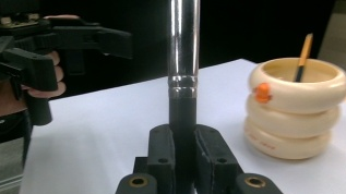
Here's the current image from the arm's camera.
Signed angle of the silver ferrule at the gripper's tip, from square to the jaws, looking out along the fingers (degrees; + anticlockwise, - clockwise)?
-2
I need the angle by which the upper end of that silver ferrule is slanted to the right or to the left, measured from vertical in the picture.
Right by 2 degrees
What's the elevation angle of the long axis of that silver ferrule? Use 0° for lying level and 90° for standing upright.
61 degrees
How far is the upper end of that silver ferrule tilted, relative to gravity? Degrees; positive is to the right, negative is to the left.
6
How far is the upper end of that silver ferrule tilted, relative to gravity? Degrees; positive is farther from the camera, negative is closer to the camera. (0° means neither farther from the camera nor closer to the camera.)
28
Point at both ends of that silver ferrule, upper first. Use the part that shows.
[186, 0] and [182, 98]
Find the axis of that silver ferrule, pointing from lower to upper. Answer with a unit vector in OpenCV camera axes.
(0.04, -1.00, 0.04)
